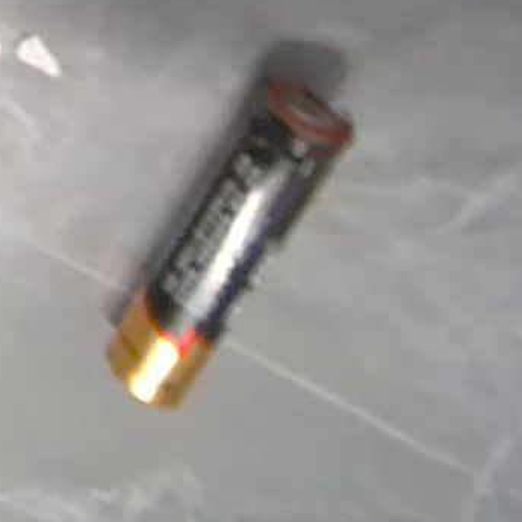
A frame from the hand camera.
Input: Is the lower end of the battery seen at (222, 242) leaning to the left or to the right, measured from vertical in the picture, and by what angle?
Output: 31° left.
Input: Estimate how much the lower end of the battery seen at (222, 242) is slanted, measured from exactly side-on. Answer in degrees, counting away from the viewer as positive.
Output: 26
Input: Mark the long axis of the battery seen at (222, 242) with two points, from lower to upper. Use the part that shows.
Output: (130, 392) and (313, 92)
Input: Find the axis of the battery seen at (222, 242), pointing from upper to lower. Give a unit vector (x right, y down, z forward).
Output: (-0.50, 0.75, 0.43)
